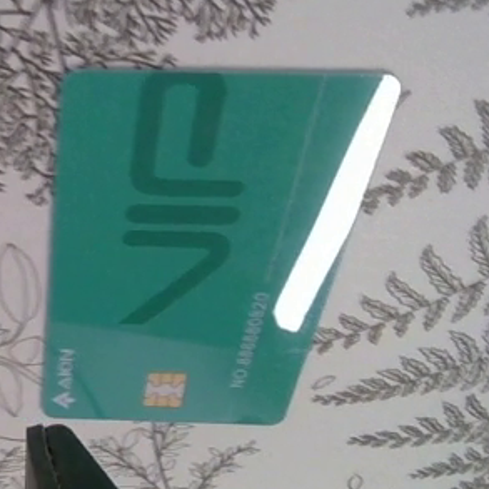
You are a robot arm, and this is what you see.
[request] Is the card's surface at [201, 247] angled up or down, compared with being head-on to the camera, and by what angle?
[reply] 39 degrees down
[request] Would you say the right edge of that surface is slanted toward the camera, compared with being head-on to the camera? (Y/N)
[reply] N
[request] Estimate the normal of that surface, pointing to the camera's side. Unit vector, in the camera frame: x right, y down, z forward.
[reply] (0.23, 0.61, -0.76)
